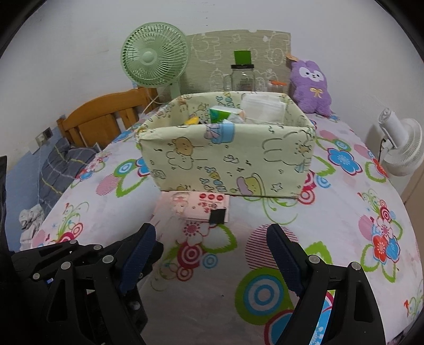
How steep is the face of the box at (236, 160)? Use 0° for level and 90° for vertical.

88°

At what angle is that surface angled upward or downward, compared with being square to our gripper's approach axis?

down by 31°

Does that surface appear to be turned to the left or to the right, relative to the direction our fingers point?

left

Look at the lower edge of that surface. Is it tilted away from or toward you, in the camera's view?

away

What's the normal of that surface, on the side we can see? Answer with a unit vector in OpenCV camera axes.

[-0.17, 0.66, -0.73]

